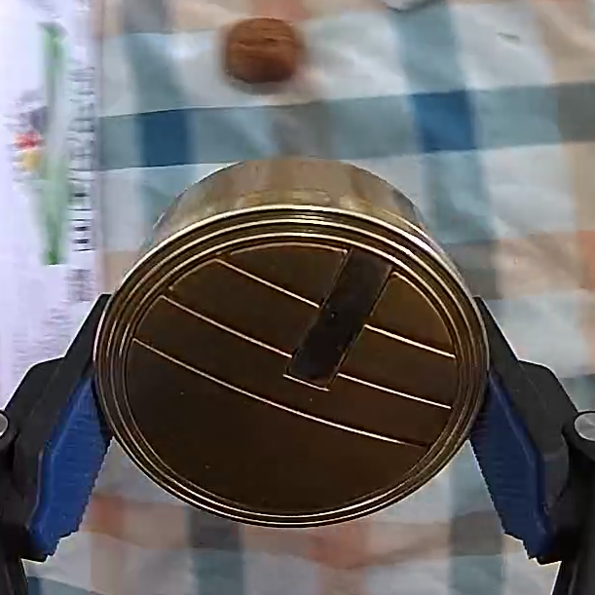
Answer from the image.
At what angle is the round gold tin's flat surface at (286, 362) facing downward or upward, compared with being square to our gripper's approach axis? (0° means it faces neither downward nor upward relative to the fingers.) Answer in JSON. {"direction": "up", "degrees": 8}
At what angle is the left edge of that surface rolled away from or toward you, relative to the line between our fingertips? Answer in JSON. {"direction": "away", "degrees": 4}
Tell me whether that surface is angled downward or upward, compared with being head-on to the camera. down
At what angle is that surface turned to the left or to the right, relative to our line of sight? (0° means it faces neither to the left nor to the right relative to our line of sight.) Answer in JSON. {"direction": "left", "degrees": 5}
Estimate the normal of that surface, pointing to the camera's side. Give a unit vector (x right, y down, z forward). x=-0.06, y=0.36, z=-0.93
